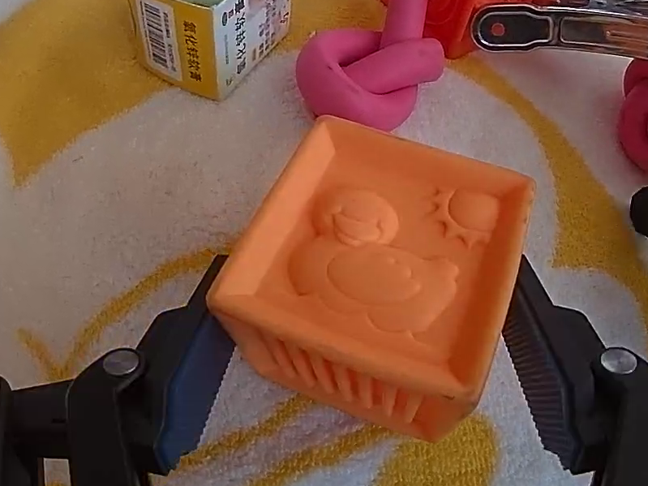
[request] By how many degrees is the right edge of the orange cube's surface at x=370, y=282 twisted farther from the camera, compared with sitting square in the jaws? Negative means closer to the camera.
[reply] 2
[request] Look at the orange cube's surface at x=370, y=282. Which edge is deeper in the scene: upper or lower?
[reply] Upper.
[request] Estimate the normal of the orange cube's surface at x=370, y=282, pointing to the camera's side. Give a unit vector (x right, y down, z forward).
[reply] (-0.02, -0.55, -0.84)
